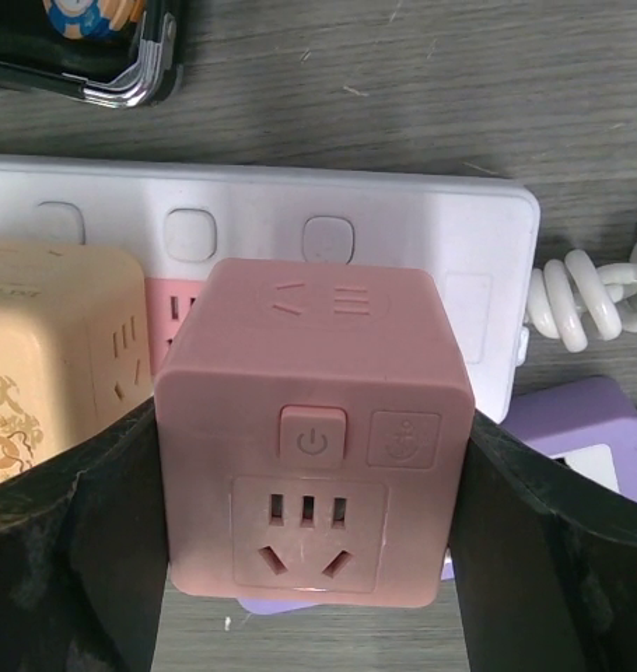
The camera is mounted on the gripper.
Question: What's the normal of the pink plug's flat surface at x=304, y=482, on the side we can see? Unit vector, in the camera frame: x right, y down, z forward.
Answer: (-0.02, 0.39, -0.92)

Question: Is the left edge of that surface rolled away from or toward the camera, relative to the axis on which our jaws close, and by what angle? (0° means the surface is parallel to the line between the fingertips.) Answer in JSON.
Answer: {"direction": "away", "degrees": 1}

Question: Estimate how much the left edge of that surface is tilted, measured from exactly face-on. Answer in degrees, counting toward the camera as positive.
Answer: -3

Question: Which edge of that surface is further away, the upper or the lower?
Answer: Lower.

